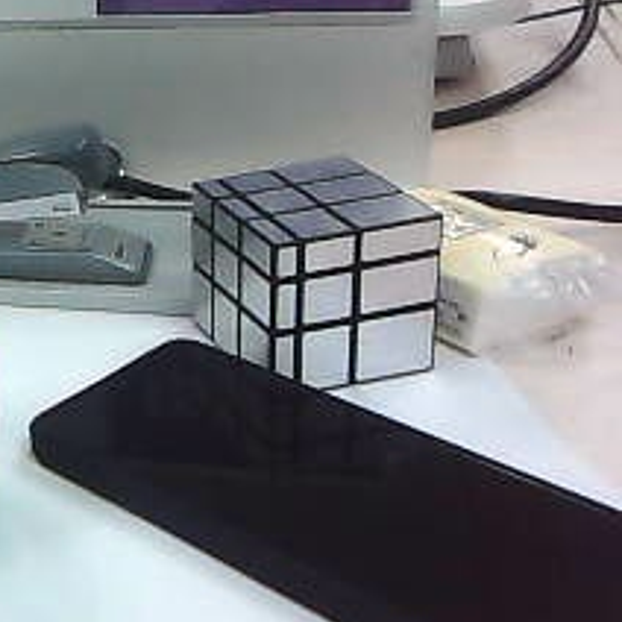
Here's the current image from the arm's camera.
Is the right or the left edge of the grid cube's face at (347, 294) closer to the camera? Left
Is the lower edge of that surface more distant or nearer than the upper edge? More distant
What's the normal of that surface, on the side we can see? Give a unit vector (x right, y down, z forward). [0.48, 0.42, -0.77]
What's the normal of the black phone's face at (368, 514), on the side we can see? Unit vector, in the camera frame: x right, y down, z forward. [0.03, -0.87, -0.49]
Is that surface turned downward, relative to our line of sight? No
